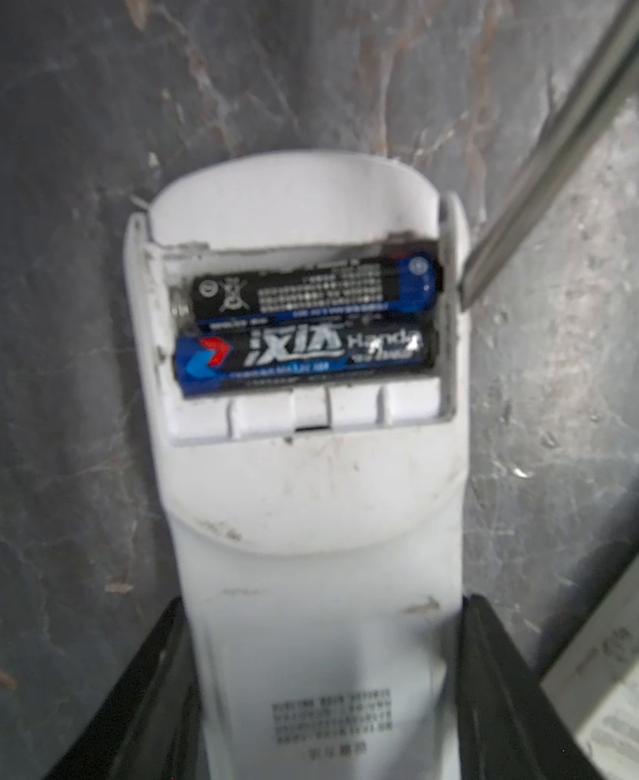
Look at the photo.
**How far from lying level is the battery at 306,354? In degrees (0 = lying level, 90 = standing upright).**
4°

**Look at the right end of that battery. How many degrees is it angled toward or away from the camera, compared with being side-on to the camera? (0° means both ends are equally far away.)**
1° away from the camera

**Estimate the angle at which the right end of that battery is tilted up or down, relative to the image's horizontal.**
7° up

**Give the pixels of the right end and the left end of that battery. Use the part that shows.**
436,339 and 174,369

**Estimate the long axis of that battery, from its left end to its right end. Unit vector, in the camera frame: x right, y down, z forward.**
x=0.99, y=-0.11, z=0.04

